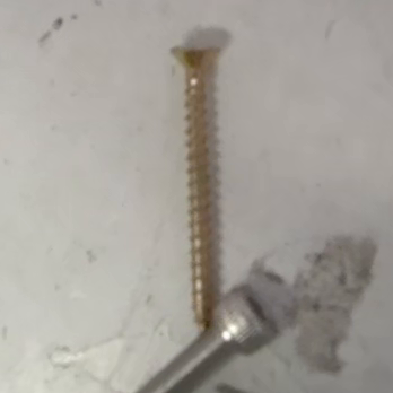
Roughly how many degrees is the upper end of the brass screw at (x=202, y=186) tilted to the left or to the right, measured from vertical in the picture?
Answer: To the left by 2°
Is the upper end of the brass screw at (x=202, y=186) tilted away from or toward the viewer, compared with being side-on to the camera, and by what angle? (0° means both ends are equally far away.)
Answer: Away from the viewer by 1°
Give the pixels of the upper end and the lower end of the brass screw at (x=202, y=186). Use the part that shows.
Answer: (x=196, y=46) and (x=207, y=330)
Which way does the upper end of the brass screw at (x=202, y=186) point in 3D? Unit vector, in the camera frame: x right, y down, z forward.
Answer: [-0.04, -1.00, 0.01]
